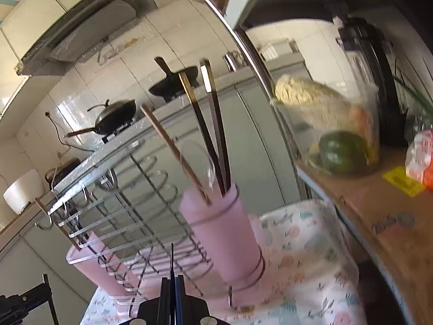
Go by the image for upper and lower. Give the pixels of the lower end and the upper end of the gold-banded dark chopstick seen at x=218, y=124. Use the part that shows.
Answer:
x=227, y=191 and x=203, y=58
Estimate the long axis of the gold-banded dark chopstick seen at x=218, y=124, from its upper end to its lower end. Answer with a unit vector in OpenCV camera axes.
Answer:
x=0.13, y=0.96, z=0.26
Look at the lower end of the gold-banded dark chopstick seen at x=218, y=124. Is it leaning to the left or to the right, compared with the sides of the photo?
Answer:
to the right
